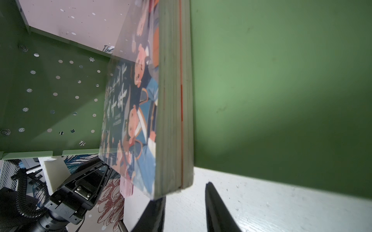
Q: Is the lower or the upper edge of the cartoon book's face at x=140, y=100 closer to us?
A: the lower edge
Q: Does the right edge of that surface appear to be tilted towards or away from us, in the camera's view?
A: towards us
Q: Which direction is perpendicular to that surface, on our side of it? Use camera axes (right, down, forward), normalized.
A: (-0.78, -0.09, -0.62)
